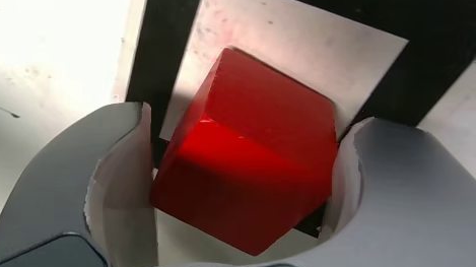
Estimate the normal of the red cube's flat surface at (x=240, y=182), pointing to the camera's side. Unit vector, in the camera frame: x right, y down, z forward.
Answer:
x=-0.13, y=0.56, z=-0.82
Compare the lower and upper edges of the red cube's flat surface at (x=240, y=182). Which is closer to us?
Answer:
upper
